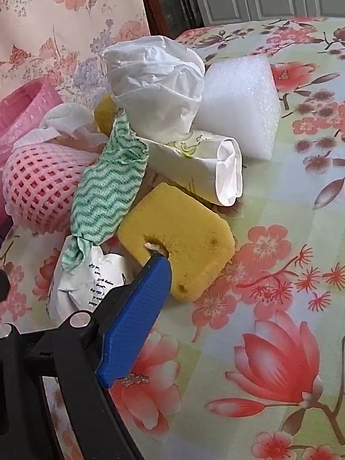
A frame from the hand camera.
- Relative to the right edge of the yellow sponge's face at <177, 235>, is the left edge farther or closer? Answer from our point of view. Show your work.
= Normal (right, down, forward): (-0.33, -0.43, -0.84)
Result: Farther.
